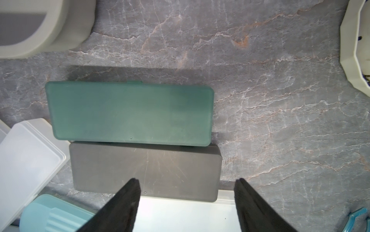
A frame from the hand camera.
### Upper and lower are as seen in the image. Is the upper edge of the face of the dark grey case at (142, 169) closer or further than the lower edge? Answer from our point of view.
Closer

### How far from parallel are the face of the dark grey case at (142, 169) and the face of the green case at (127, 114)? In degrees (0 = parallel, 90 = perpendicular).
0°

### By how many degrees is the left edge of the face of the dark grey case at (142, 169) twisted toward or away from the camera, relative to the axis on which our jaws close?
0°

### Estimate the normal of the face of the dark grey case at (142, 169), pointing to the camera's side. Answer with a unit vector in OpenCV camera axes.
(-0.01, 0.24, -0.97)

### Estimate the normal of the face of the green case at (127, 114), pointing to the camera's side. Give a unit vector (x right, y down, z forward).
(-0.01, 0.23, -0.97)

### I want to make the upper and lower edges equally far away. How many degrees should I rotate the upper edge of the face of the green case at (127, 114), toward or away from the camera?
Turn it 14° away from the camera

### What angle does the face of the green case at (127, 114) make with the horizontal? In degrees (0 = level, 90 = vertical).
0°

